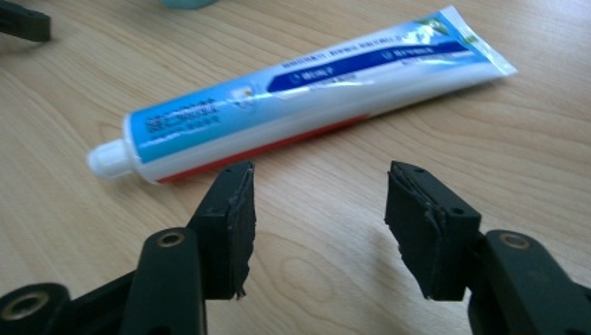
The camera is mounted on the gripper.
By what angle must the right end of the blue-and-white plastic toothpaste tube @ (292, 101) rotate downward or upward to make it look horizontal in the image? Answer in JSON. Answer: {"turn": "down", "degrees": 19}
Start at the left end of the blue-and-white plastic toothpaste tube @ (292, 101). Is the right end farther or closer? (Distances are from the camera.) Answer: Farther.
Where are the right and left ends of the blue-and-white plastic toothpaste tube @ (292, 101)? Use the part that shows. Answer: (509, 27) and (92, 170)
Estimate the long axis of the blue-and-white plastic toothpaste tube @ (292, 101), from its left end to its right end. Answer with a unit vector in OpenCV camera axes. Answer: x=0.93, y=-0.35, z=0.13
